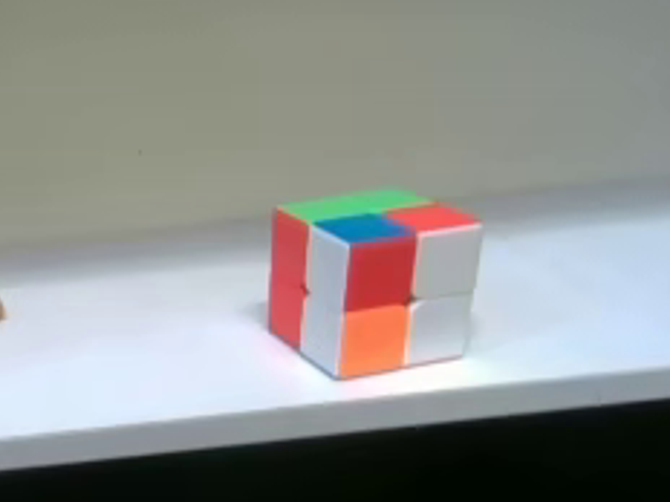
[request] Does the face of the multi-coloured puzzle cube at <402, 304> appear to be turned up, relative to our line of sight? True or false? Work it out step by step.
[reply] Normal (right, down, forward): [0.53, 0.38, -0.76]
Result: false
